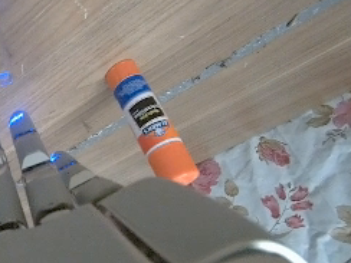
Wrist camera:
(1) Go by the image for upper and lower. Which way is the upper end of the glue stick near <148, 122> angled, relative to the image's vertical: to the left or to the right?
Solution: left
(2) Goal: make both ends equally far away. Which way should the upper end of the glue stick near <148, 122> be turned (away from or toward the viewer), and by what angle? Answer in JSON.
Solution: {"turn": "toward", "degrees": 24}
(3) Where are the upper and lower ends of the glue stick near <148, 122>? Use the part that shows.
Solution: <116, 63> and <183, 185>
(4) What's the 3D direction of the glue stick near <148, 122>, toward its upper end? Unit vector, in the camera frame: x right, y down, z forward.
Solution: x=-0.47, y=-0.81, z=0.35
